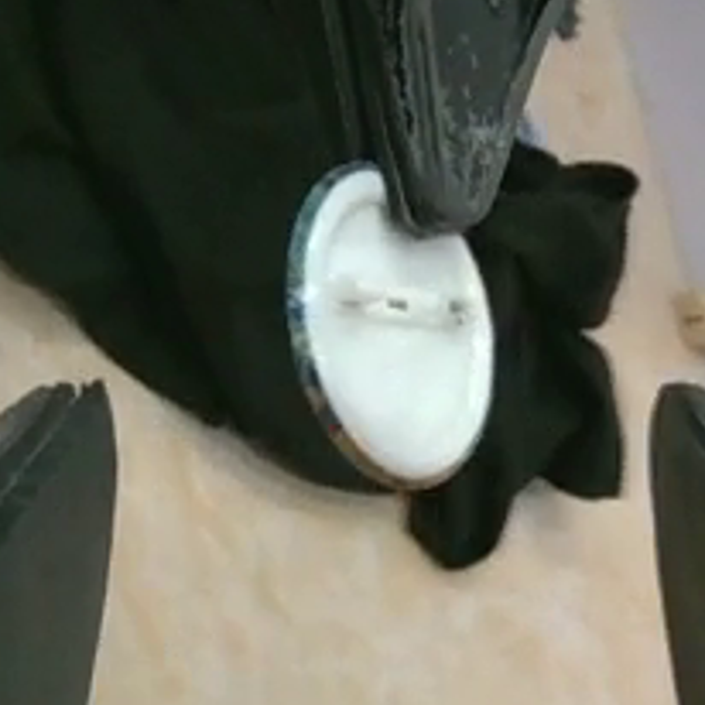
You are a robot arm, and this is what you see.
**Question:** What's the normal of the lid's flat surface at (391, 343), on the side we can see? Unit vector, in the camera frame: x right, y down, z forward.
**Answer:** x=0.71, y=-0.17, z=-0.68

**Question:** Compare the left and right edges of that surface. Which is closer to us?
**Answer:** Left.

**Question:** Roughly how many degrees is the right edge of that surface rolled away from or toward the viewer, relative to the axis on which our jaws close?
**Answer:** 47° away.

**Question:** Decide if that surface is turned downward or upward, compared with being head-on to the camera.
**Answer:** Up.

